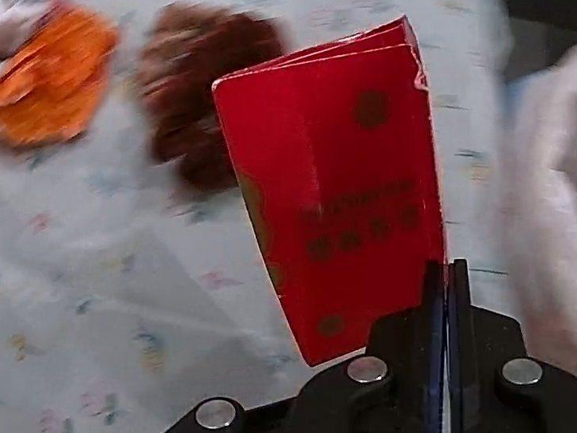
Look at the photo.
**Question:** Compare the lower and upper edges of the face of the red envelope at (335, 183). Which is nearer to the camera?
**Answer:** The upper edge

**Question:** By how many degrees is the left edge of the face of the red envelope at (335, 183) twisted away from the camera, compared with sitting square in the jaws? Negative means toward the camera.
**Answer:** -12

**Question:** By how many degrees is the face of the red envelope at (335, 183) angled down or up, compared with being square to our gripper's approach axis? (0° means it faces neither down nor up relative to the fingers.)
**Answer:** 4 deg down

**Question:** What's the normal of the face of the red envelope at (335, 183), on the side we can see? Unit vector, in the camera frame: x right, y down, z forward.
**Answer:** [-0.07, 0.45, -0.89]

